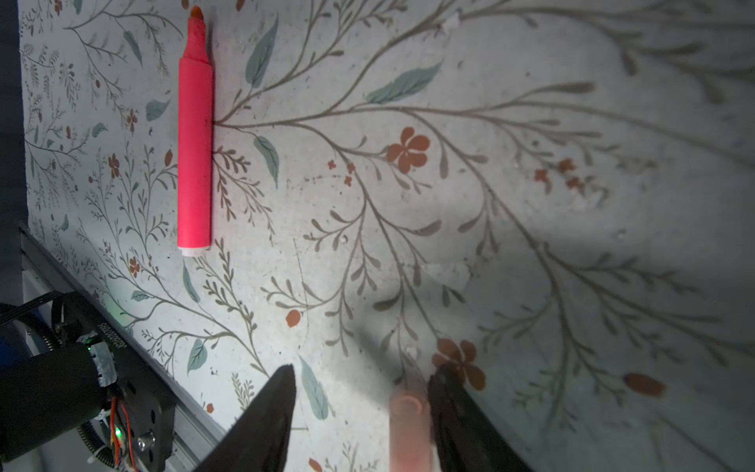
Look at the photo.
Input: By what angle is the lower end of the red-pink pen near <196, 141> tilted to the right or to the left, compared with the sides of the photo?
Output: 0 degrees
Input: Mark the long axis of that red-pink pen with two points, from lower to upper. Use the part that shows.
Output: <196, 255> and <195, 5>
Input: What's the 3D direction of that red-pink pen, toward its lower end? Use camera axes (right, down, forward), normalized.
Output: (-0.11, 0.98, 0.19)
